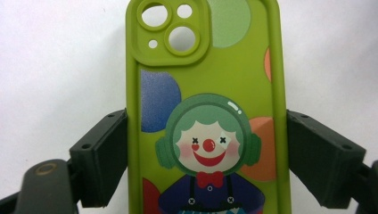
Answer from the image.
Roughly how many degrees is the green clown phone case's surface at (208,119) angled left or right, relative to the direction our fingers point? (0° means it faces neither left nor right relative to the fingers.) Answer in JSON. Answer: {"direction": "left", "degrees": 1}
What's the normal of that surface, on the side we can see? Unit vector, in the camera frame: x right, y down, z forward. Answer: [-0.02, -0.06, -1.00]
